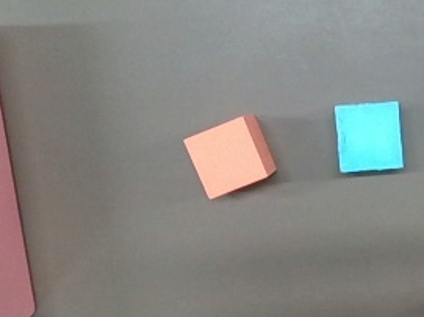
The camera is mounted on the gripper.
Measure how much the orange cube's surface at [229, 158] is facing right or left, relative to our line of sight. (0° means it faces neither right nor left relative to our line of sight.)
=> 13 degrees left
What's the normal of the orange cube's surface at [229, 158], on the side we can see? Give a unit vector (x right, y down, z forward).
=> (-0.24, 0.08, -0.97)
